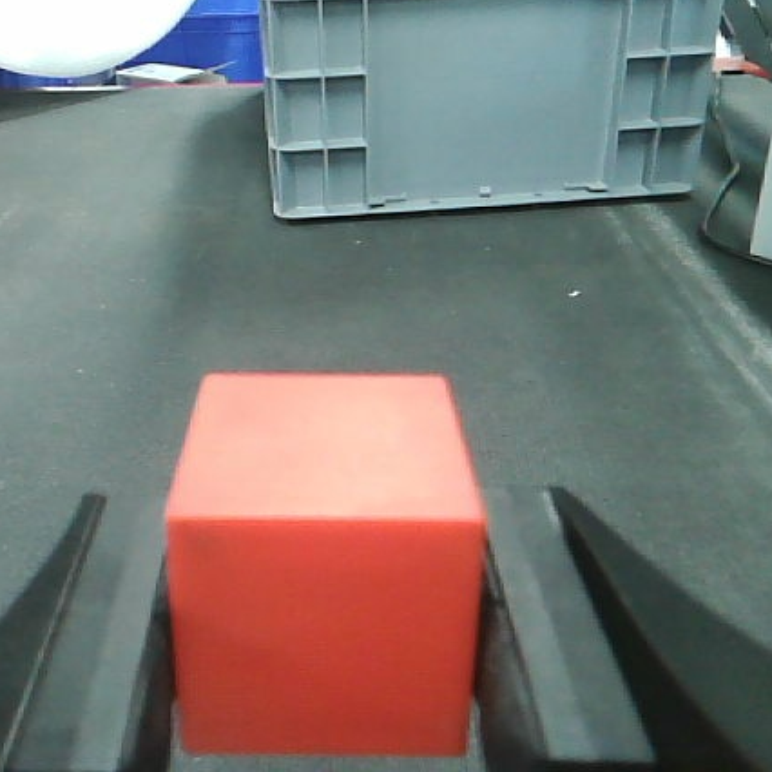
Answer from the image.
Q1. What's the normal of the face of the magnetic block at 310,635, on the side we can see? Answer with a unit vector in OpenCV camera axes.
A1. [0.04, 0.54, -0.84]

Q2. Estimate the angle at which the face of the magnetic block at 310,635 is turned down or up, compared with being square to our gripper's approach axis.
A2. Down by 7°.

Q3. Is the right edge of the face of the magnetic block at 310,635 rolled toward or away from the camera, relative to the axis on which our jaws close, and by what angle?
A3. Toward by 2°.

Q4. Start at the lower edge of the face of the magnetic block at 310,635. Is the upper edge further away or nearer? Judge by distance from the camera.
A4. Nearer.

